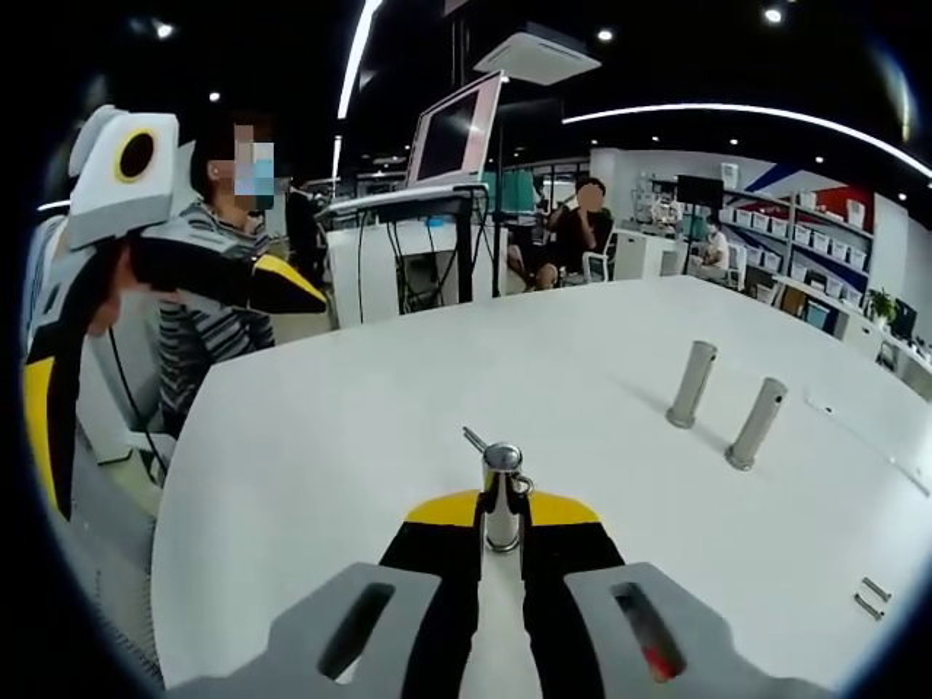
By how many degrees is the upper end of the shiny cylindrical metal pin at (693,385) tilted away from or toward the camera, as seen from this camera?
24° toward
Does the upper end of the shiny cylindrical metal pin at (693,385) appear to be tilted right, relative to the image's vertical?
yes
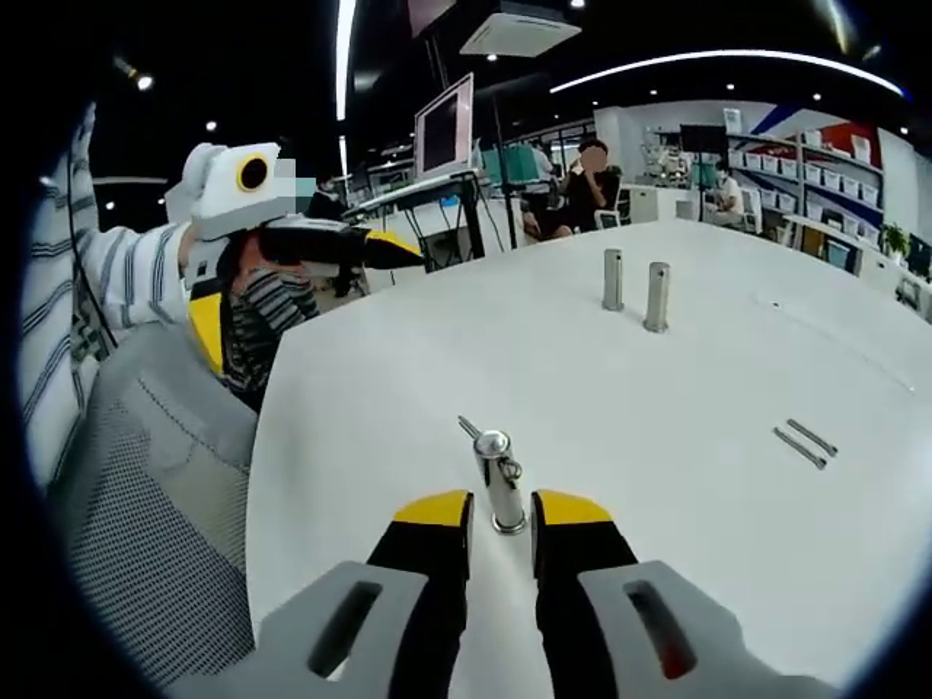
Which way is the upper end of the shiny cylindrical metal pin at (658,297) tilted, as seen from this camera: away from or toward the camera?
toward
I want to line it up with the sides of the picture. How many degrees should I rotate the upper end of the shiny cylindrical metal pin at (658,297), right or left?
turn it 4° left
